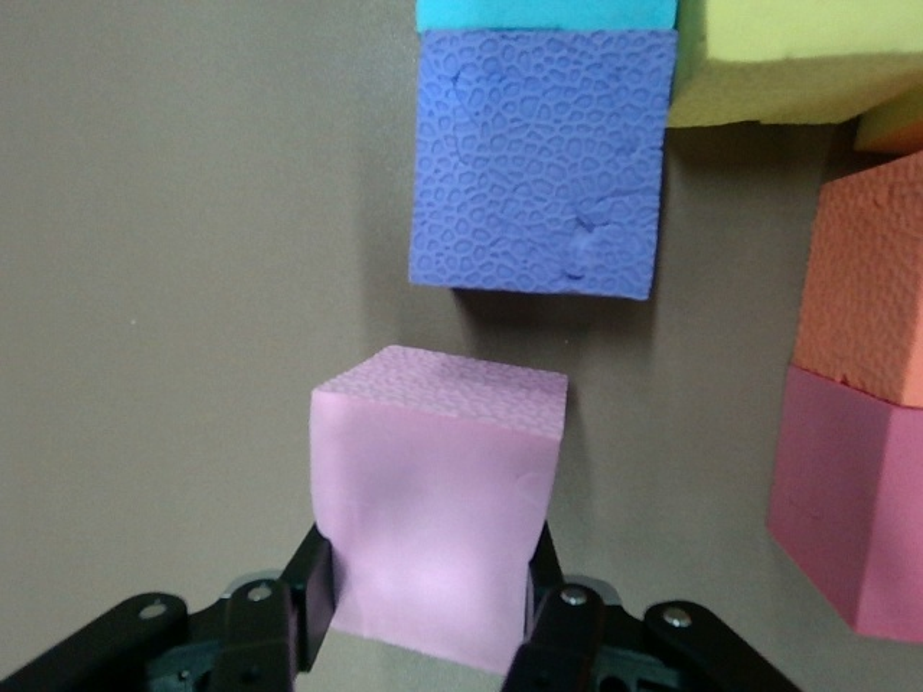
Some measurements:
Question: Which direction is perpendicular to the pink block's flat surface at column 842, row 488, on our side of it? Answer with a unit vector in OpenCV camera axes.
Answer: [-0.99, -0.08, 0.13]

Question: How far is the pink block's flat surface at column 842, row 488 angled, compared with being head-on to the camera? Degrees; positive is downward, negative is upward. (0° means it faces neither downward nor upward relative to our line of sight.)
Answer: -5

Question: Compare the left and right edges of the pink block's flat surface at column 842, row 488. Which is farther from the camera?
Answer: the left edge

